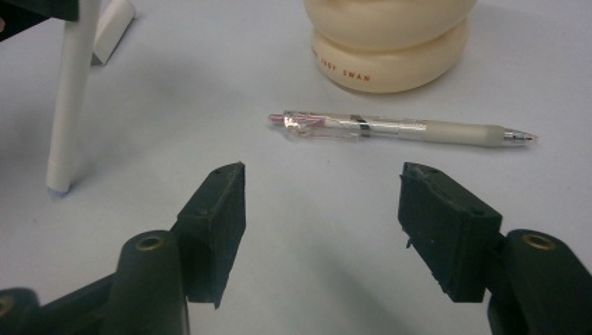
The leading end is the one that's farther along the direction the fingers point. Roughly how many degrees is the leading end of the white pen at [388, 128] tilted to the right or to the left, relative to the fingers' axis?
left by 70 deg
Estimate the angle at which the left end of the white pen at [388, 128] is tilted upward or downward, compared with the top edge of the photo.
up by 3 deg
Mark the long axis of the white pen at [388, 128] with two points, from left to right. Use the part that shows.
[269, 121] and [535, 137]
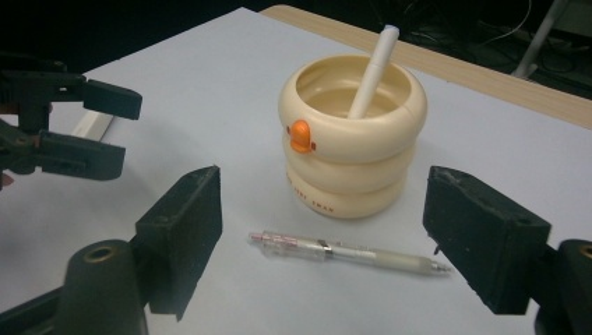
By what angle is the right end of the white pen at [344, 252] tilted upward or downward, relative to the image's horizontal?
down by 8 deg
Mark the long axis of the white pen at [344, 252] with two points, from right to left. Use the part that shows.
[451, 268] and [249, 238]
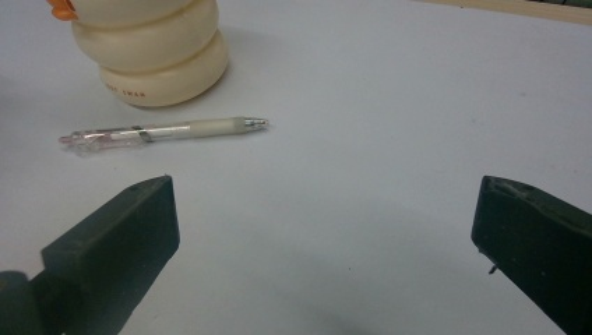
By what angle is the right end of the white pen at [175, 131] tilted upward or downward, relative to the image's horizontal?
up by 6 deg
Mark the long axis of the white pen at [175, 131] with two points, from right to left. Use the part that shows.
[268, 122] and [59, 143]
